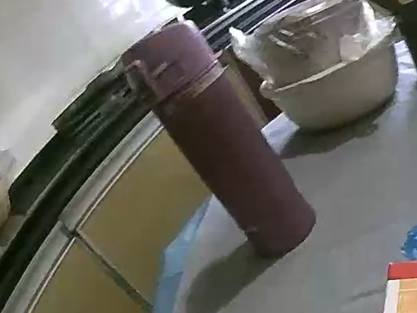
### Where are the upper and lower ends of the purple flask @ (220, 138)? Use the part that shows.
(149, 31) and (299, 245)

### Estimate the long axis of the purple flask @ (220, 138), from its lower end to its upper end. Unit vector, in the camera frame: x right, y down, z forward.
x=-0.59, y=-0.75, z=-0.28

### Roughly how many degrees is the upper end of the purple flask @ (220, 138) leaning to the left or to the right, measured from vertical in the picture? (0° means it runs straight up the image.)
Left by 35°

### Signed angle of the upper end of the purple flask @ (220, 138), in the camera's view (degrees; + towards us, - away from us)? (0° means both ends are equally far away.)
17

